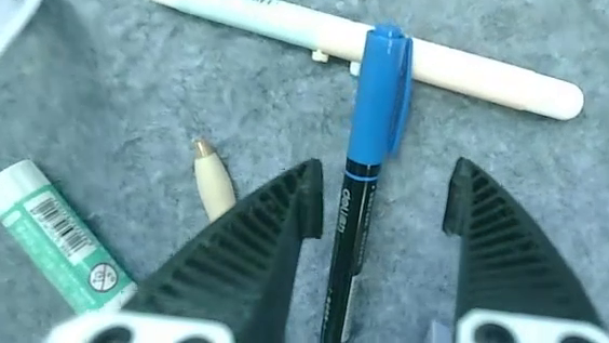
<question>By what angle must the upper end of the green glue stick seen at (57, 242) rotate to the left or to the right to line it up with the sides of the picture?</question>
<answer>Turn it 37° right.</answer>
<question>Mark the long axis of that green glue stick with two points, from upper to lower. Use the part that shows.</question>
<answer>(3, 169) and (110, 312)</answer>
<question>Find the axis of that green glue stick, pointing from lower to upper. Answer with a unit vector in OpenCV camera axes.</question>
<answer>[-0.62, -0.79, -0.06]</answer>
